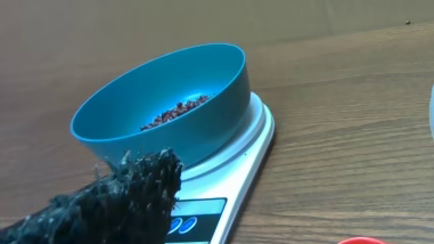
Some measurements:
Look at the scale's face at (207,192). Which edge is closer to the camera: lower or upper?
lower
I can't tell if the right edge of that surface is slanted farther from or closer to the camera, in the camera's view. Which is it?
closer
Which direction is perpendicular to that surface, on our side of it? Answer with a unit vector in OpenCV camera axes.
[-0.36, -0.75, -0.55]
